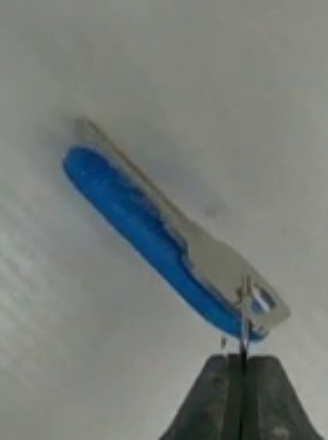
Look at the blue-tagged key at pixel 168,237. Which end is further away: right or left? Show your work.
Ends: right 271,333; left 63,139
Axis, left to right (right, down, forward): x=0.72, y=0.68, z=0.16
Result: right
